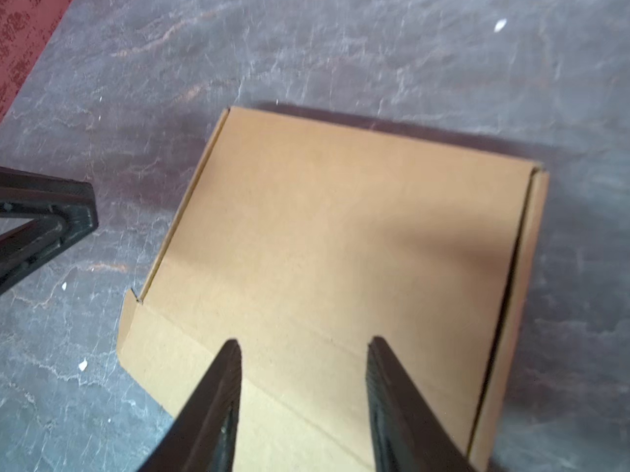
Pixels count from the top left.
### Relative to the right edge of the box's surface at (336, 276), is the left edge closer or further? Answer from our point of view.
Further

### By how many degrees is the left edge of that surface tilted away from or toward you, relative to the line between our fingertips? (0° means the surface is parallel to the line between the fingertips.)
25° away from me

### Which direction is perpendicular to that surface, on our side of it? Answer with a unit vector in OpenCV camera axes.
[-0.38, -0.21, -0.90]

